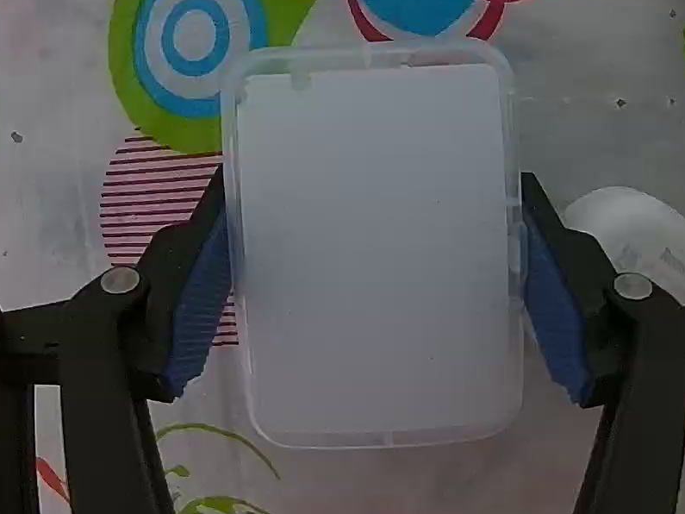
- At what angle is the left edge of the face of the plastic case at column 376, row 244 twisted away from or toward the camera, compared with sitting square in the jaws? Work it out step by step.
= Normal (right, down, forward): (-0.03, 0.21, -0.98)
Line between the fingertips: (1.00, 0.01, -0.04)
Result: Toward the camera by 1°.
